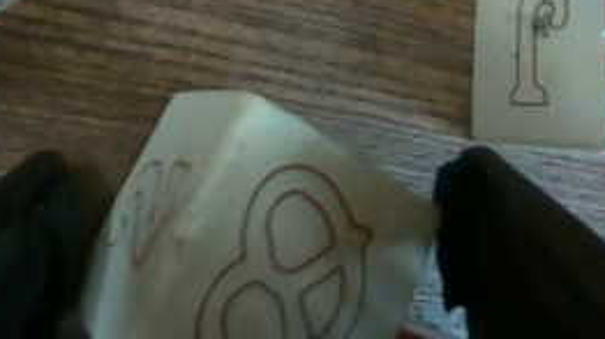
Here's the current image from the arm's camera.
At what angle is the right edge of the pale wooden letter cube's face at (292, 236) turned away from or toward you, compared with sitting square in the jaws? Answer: 20° away from me
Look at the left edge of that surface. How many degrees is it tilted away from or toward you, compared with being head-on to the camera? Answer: 22° toward me
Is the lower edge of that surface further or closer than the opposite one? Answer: further
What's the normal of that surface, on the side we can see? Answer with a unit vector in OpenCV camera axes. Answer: [0.39, 0.10, -0.92]
